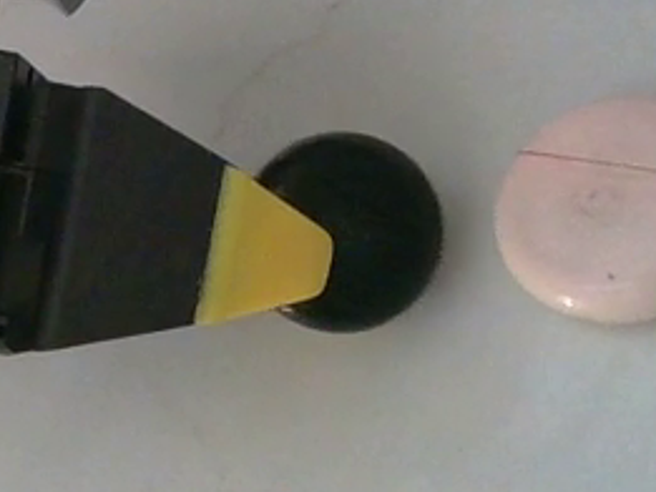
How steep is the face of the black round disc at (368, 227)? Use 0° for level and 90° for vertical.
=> 26 degrees.
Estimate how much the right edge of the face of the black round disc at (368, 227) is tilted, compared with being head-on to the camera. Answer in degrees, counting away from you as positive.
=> -8
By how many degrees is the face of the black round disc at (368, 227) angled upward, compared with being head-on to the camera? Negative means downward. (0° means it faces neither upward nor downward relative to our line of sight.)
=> 8
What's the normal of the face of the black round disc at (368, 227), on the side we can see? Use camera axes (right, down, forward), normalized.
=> (-0.17, -0.13, -0.98)
